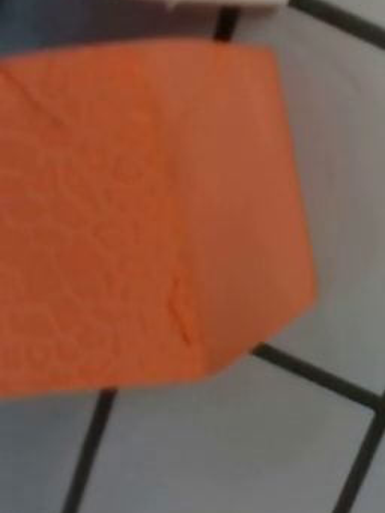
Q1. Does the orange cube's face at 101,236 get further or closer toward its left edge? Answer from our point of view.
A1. further

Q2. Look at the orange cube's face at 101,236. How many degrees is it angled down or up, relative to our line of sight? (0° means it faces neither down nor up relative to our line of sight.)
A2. 1° down

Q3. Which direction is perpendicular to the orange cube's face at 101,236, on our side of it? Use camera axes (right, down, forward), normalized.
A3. x=-0.42, y=0.04, z=-0.90

